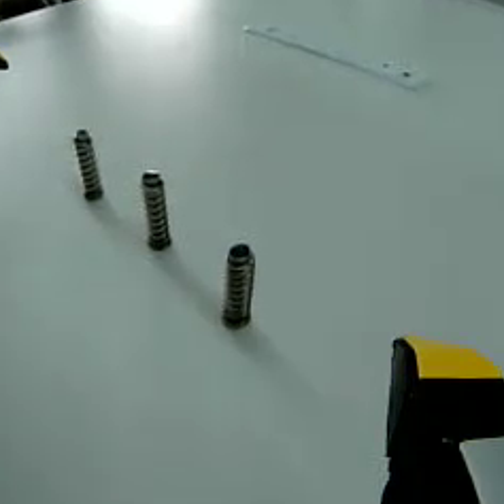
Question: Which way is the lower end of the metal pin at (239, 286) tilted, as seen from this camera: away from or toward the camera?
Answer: Away

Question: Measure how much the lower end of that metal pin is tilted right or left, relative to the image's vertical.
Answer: Left by 4°

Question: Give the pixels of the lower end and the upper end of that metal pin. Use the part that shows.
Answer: (235, 326) and (242, 245)

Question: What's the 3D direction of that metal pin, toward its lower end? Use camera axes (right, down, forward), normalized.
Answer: [-0.05, 0.71, 0.70]

